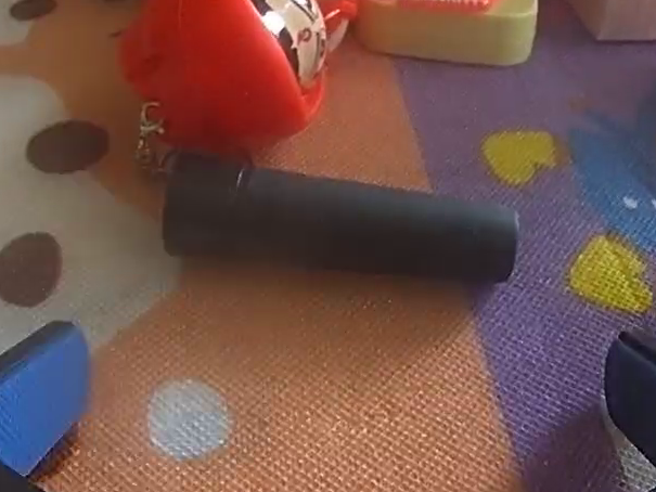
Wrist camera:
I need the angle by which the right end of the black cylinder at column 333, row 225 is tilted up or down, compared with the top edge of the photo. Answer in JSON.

{"direction": "down", "degrees": 8}

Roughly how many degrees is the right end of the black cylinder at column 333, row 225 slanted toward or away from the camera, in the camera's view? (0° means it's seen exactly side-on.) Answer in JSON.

{"direction": "away", "degrees": 1}

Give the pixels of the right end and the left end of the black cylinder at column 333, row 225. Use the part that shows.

column 517, row 250 and column 150, row 197

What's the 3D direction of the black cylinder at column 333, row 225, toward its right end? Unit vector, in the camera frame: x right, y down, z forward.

(0.99, 0.14, 0.01)

